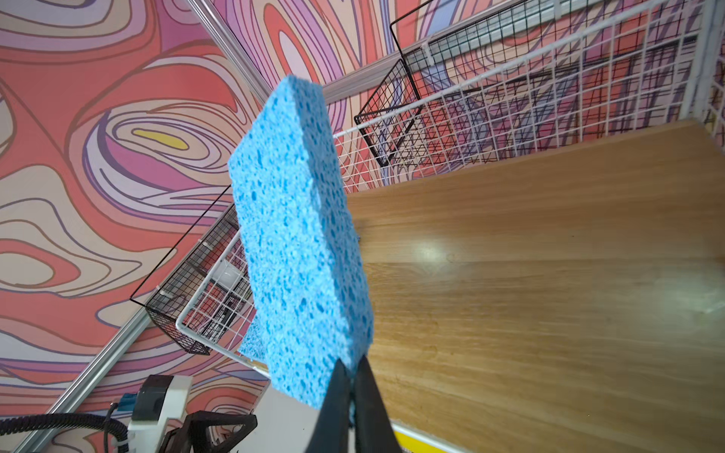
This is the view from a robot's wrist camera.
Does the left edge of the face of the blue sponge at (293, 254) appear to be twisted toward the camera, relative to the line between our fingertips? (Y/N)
N
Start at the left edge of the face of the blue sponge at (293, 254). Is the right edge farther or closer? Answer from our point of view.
closer
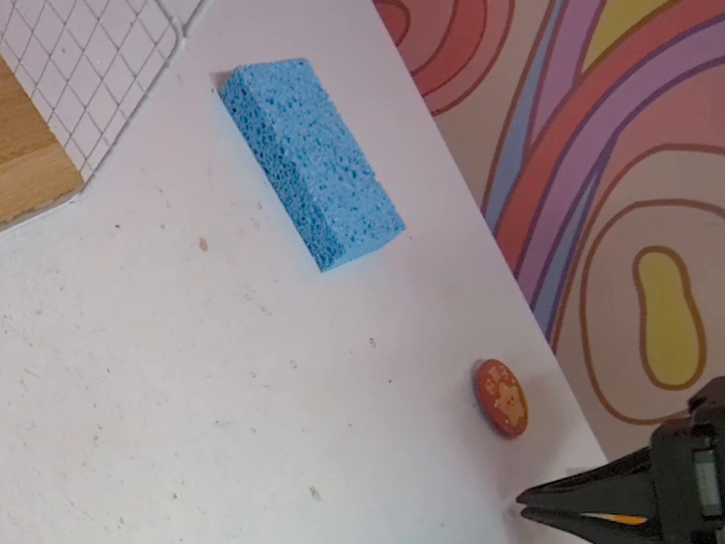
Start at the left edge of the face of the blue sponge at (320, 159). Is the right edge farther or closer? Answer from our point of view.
farther
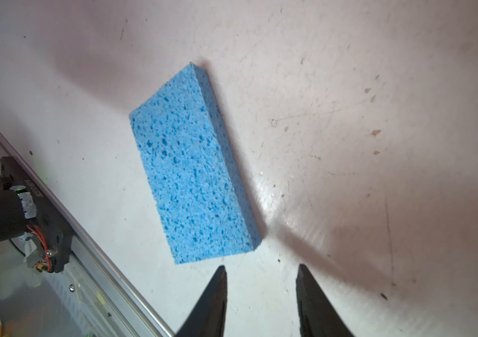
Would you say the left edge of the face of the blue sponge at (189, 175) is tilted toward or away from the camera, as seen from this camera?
away
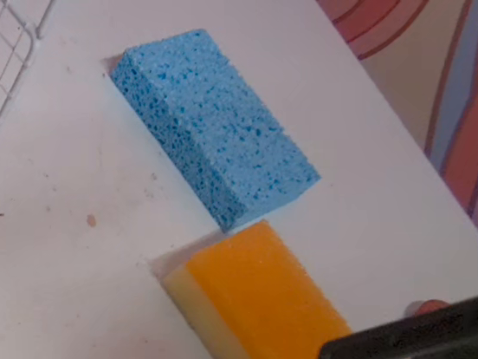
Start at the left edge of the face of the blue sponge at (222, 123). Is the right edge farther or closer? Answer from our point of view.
farther
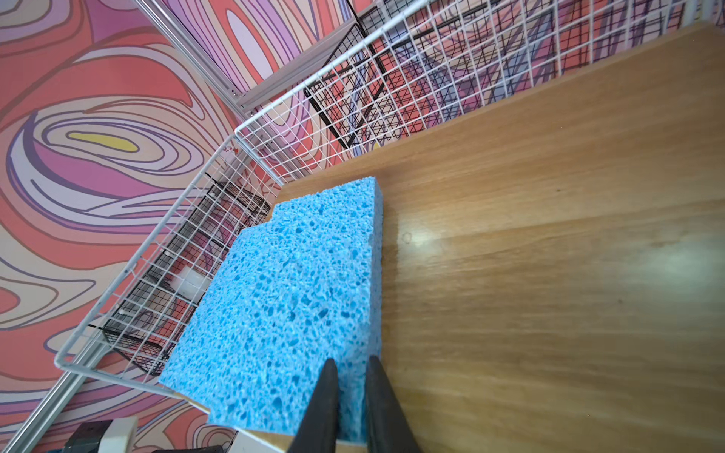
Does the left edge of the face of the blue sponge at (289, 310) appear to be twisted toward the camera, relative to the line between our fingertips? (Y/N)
N
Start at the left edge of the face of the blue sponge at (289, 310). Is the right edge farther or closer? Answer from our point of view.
closer
